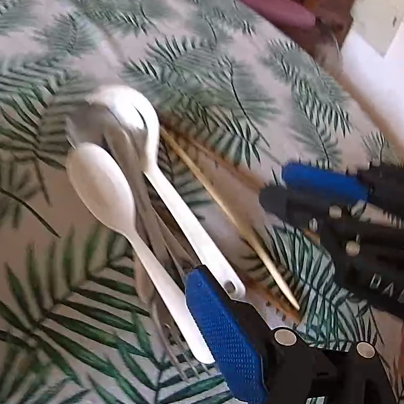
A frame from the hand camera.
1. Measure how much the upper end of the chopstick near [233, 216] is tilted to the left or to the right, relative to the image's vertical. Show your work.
Ends: upper [159, 129]; lower [299, 309]
Result: 38 deg to the left.
